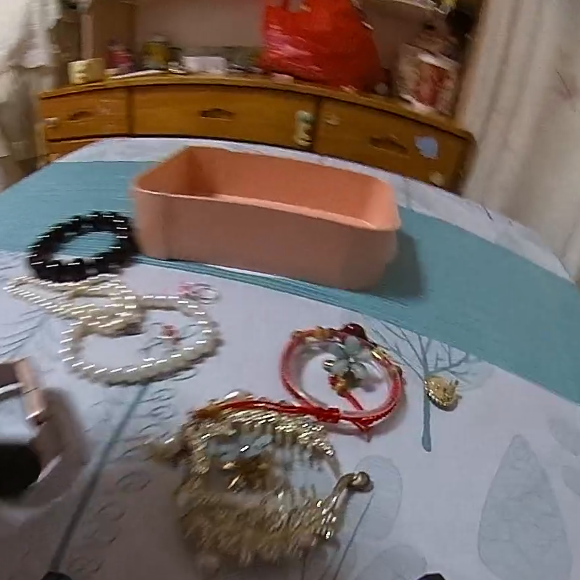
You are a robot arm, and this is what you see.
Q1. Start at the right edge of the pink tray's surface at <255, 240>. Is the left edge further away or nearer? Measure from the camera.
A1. further away

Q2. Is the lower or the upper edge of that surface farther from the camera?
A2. the lower edge

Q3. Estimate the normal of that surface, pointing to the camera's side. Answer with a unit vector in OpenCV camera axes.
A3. [-0.15, 0.53, -0.83]

